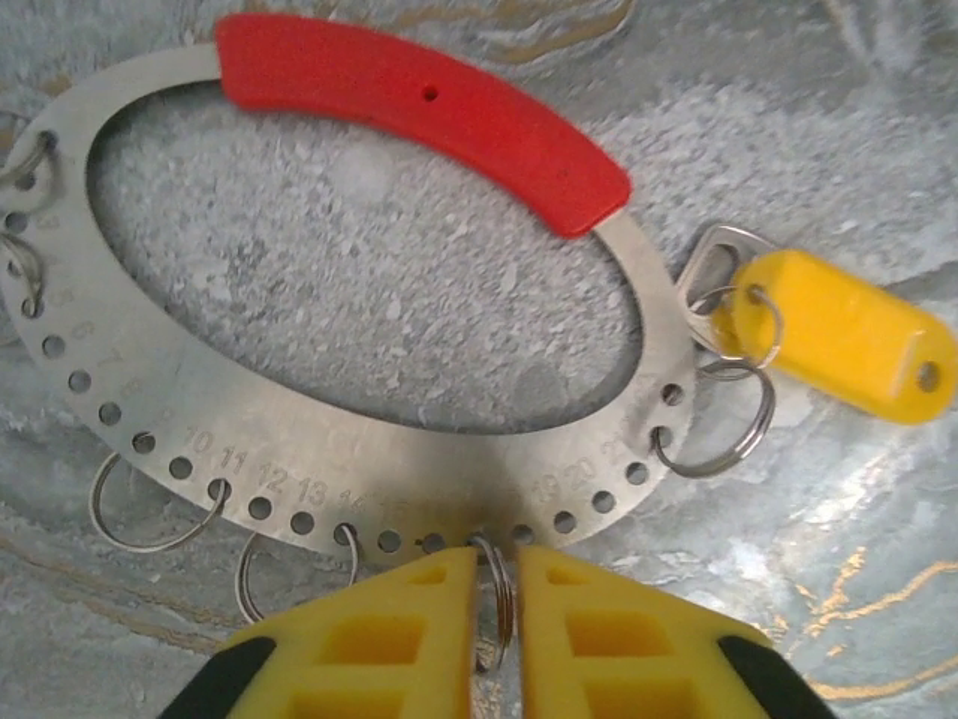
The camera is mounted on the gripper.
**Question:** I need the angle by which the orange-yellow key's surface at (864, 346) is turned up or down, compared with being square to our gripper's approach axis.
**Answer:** 25 deg up

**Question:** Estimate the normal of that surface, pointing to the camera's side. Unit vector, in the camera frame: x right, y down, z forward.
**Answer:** (0.06, 0.01, -1.00)

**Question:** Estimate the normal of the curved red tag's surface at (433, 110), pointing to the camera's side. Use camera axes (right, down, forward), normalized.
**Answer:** (-0.01, 0.01, -1.00)

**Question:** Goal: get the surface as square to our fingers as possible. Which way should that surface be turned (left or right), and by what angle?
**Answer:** turn it 1 deg left

